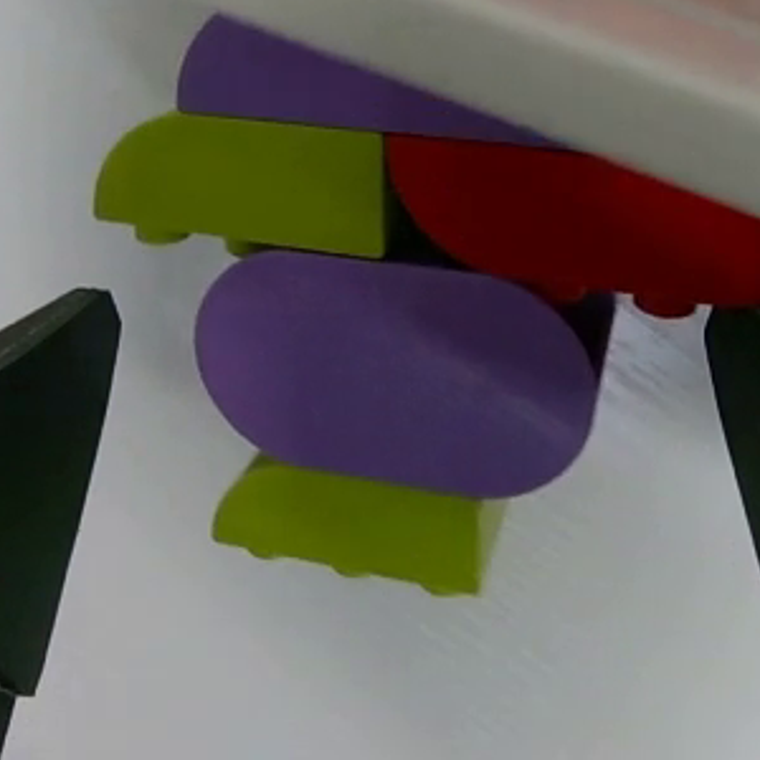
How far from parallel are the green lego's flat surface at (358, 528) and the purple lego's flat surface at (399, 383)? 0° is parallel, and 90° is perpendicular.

5 degrees.

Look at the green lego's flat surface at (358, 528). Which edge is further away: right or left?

The left edge.

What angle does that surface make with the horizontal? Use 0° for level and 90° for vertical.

4 degrees.

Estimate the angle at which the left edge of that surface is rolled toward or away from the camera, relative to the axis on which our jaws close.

15 degrees away from the camera.

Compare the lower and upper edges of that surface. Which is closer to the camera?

The upper edge.

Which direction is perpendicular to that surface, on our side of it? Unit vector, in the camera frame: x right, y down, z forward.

[-0.30, 0.44, -0.85]

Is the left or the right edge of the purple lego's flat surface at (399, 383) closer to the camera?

The right edge.

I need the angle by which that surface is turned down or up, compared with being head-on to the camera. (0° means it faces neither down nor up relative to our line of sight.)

32 degrees down.

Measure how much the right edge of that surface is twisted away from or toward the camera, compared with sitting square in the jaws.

15 degrees toward the camera.

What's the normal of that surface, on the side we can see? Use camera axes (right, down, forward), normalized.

[-0.29, 0.51, -0.81]

